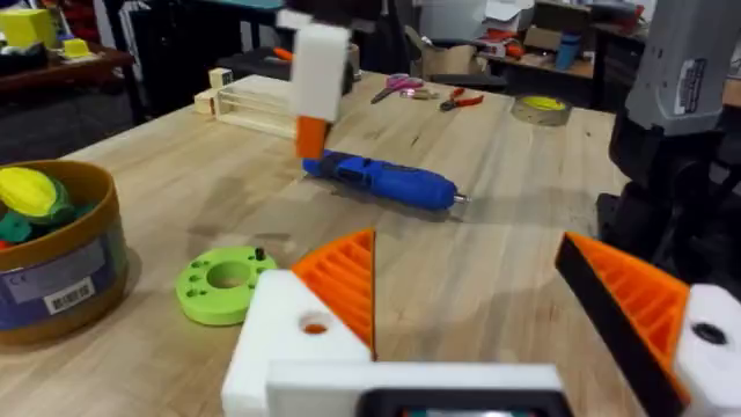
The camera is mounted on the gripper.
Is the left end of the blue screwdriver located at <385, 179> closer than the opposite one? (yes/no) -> no
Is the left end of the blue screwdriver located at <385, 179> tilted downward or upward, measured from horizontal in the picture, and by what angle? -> 15° up
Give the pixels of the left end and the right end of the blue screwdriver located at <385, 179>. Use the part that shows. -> <304, 157> and <468, 201>
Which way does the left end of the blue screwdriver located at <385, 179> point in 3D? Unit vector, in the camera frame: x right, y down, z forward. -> [-0.89, -0.27, 0.37]
